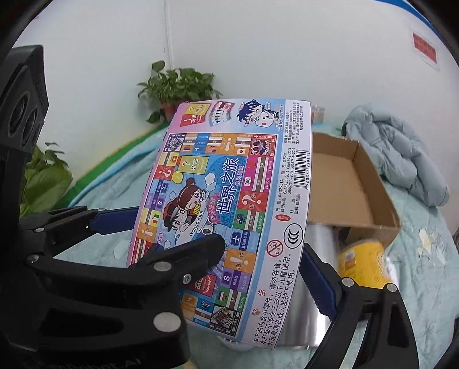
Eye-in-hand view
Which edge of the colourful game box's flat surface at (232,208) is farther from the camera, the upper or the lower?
The upper edge
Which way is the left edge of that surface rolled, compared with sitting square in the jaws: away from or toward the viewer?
Away from the viewer
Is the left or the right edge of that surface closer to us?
The right edge
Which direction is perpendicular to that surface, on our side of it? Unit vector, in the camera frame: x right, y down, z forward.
[-0.29, -0.33, -0.90]
